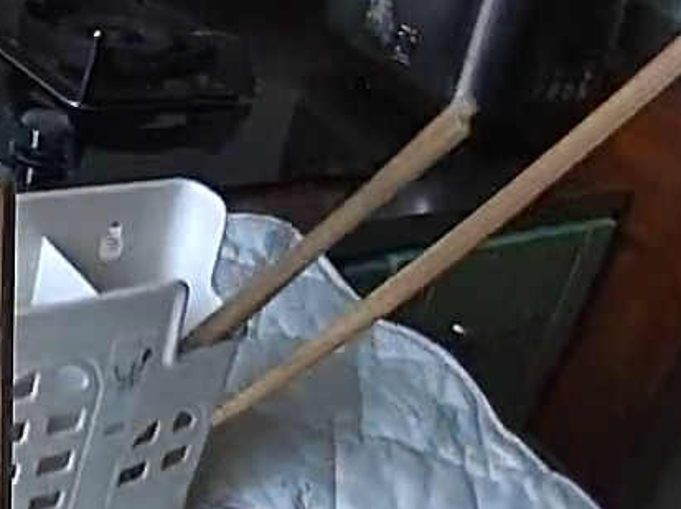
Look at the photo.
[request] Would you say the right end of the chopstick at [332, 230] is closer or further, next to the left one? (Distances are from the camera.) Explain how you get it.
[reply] Ends: right [473, 107]; left [188, 350]
Axis, left to right (right, down, forward): [0.68, -0.55, -0.48]
Result: closer
